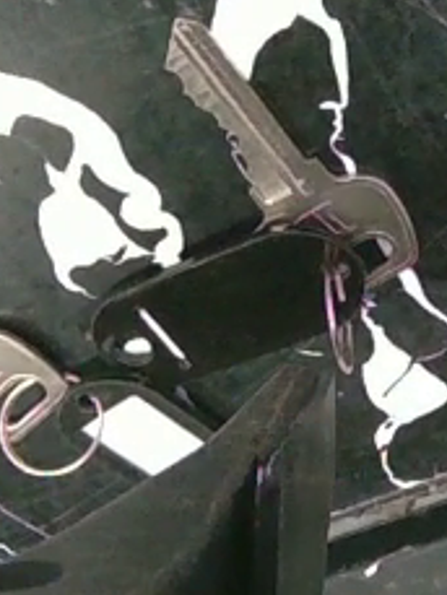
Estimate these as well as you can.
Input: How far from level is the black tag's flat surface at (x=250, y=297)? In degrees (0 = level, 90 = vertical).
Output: 2°
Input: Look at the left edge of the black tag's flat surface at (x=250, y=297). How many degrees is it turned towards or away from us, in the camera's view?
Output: away from us by 3°
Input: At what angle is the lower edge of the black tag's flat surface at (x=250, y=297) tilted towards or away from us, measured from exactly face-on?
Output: away from us by 38°
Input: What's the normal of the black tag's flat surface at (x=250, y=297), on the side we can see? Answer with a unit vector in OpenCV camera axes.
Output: [-0.06, 0.61, -0.79]
